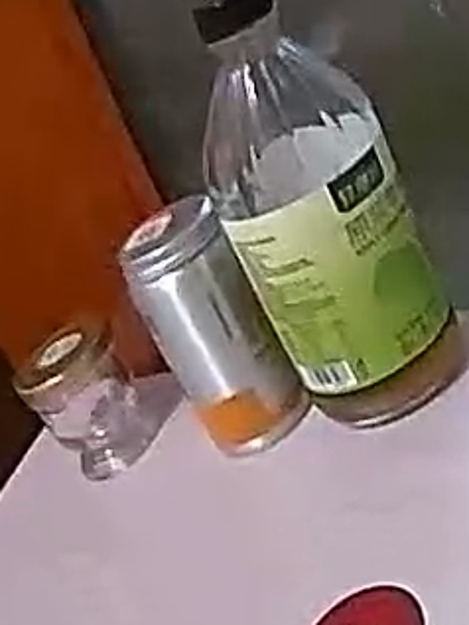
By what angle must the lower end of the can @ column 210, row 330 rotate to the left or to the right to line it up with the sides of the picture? Turn it left by 28 degrees.
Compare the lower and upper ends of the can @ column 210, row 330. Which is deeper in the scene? Lower.
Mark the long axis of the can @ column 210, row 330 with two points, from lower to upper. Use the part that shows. column 272, row 443 and column 151, row 216
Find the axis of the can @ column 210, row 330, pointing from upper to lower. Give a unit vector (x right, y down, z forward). [0.47, 0.81, 0.35]
